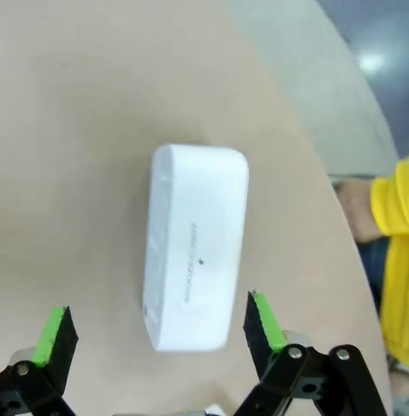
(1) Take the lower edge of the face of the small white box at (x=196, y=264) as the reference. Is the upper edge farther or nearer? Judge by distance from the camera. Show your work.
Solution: Normal (right, down, forward): (0.30, 0.12, -0.95)
Result: nearer
